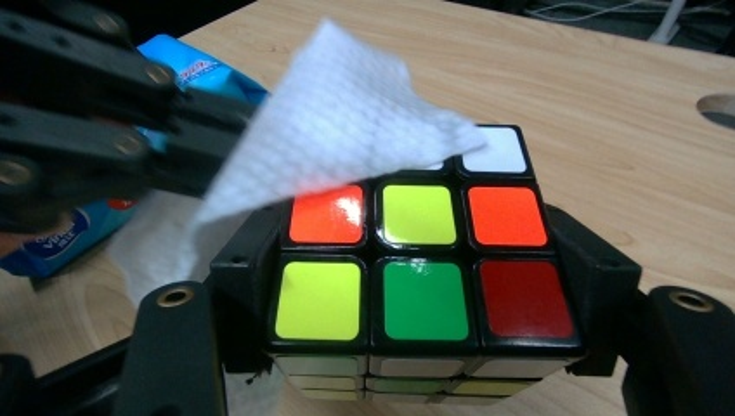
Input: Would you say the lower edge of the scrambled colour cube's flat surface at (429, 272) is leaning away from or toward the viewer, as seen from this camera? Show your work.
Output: Normal (right, down, forward): [-0.03, -0.58, -0.82]
Result: toward
